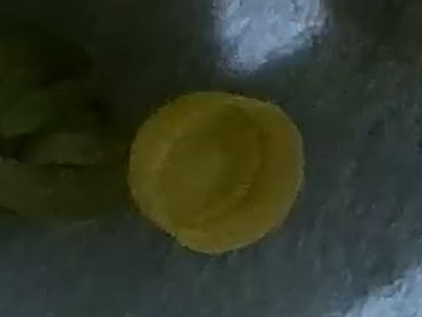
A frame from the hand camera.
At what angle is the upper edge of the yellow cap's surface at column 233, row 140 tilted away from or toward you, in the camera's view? 13° toward
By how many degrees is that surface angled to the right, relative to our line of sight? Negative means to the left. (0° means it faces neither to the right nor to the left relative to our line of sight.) 22
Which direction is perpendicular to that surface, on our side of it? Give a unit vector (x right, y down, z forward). [0.34, 0.23, -0.91]
